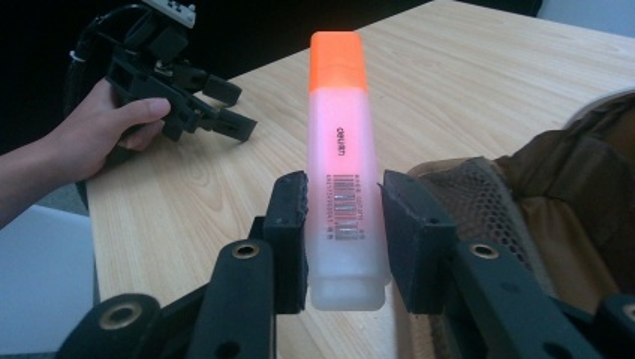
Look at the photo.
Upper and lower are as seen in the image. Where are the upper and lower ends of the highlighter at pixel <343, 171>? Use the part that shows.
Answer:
<336, 30> and <349, 310>
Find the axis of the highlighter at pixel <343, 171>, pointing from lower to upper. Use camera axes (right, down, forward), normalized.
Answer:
x=0.00, y=-0.90, z=0.44
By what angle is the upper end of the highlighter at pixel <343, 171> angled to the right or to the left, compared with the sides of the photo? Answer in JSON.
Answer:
{"direction": "left", "degrees": 3}
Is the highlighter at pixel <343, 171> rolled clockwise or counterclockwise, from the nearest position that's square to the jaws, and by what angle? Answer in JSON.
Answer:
{"direction": "none", "degrees": 0}
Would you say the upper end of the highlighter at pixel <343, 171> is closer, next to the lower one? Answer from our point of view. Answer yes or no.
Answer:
No
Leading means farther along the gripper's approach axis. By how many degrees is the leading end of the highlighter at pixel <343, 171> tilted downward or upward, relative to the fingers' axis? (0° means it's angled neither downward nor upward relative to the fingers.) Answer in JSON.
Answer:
{"direction": "up", "degrees": 46}
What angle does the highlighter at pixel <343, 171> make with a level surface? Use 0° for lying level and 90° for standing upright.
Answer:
20 degrees
